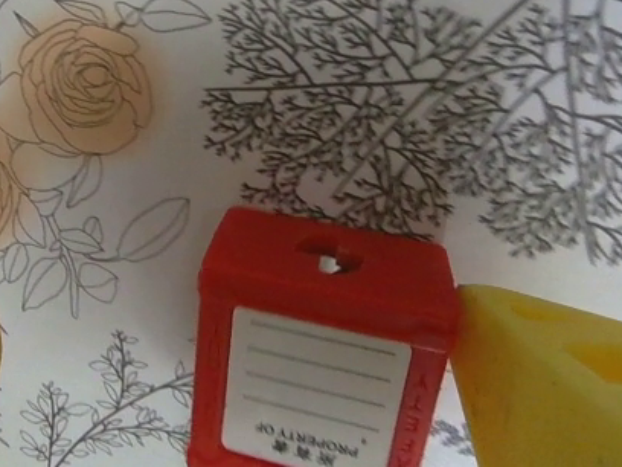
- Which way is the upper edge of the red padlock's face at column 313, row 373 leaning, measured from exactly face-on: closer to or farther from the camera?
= closer to the camera
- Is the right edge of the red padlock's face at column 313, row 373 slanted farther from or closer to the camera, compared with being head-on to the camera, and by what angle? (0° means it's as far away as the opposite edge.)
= 11 degrees closer to the camera
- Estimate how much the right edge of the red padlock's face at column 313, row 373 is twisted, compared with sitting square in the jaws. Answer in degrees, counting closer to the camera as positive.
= 16
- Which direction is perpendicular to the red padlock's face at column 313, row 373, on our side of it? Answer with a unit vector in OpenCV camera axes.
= (-0.13, 0.49, -0.86)
